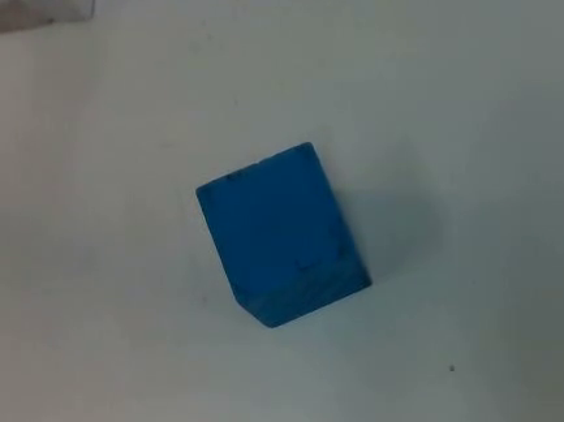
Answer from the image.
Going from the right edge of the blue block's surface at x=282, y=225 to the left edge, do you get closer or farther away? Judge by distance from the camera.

Farther away.

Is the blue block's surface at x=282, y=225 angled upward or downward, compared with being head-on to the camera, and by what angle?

20° up.

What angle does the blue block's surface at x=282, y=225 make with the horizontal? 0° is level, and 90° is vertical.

1°.

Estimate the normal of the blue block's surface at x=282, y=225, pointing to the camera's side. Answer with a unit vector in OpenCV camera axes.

x=-0.23, y=-0.35, z=-0.91

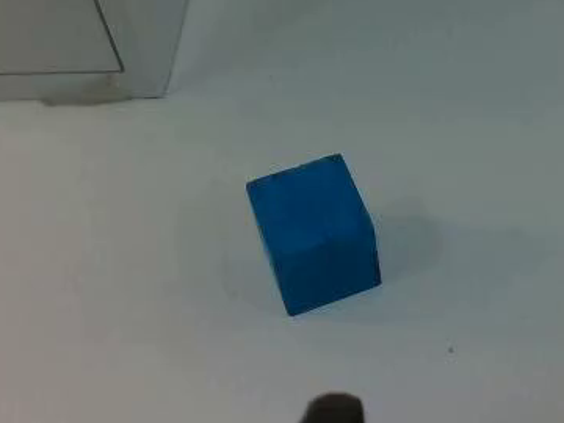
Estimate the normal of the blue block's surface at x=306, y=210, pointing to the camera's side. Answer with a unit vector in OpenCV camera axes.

x=-0.17, y=-0.63, z=-0.76

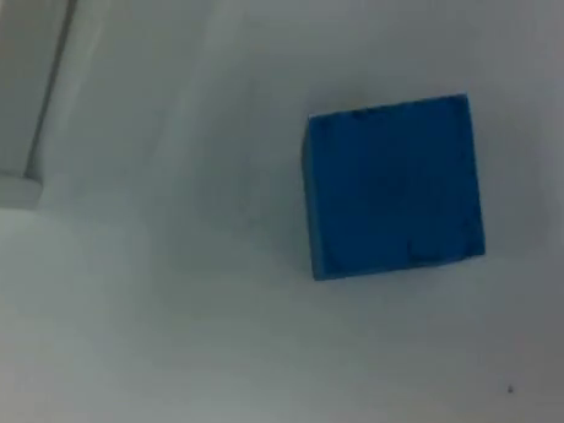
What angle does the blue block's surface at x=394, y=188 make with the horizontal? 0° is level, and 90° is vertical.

0°.

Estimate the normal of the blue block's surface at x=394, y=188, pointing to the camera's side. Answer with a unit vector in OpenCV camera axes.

x=0.02, y=-0.19, z=-0.98

